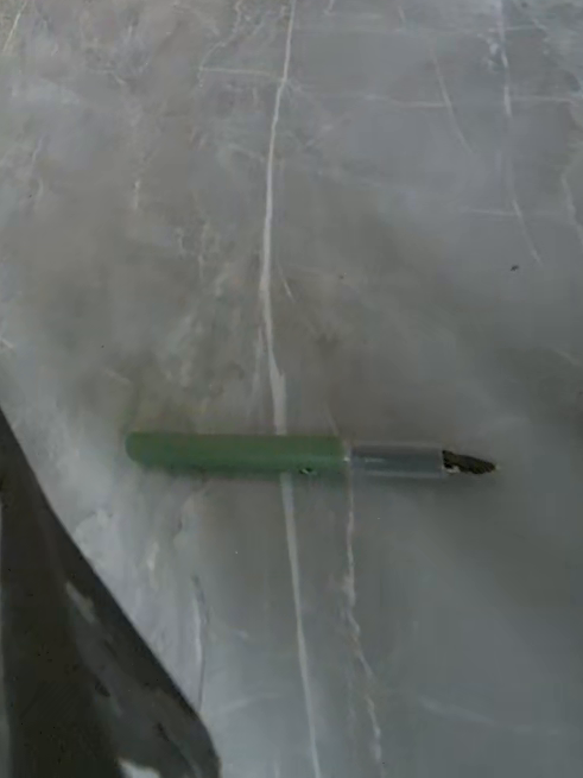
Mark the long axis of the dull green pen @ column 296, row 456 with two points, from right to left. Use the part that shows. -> column 494, row 464 and column 126, row 448
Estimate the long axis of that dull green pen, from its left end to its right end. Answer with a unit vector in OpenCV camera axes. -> [0.98, -0.07, -0.19]
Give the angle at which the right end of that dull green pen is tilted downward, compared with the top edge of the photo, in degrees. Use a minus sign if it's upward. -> 2
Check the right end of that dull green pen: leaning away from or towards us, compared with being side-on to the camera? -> towards
